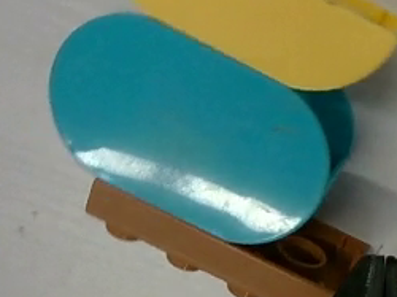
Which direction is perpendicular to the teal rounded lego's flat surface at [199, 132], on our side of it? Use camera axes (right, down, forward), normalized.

(-0.39, 0.27, -0.88)

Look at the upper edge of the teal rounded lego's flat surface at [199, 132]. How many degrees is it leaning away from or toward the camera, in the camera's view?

toward the camera by 16 degrees

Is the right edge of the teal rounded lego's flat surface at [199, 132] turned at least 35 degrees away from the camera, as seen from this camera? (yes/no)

no

